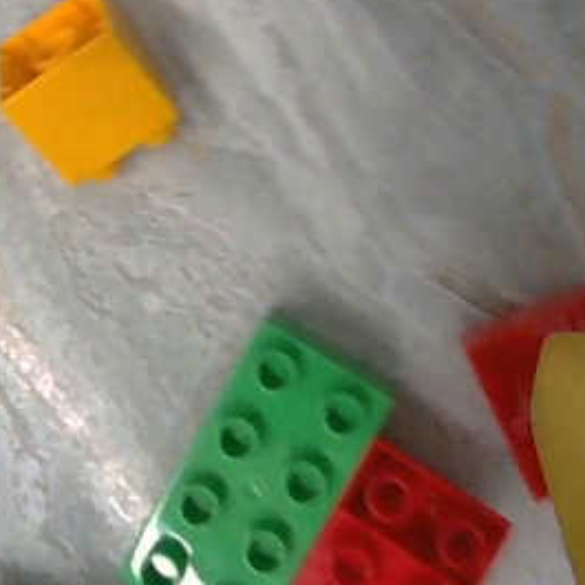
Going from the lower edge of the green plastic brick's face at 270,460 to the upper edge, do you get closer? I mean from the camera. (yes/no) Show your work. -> Normal (right, down, forward): [-0.07, 0.09, -0.99]
Result: yes
